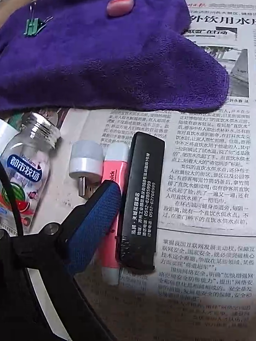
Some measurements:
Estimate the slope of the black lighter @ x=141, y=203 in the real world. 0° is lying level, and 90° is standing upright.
1 degree
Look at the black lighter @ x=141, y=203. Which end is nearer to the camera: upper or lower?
lower
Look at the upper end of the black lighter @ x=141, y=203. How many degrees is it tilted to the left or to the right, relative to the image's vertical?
8 degrees right
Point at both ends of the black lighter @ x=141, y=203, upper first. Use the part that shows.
x=152, y=134 and x=133, y=272
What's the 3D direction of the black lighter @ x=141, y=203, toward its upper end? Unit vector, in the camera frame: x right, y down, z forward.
[0.21, -0.93, 0.31]
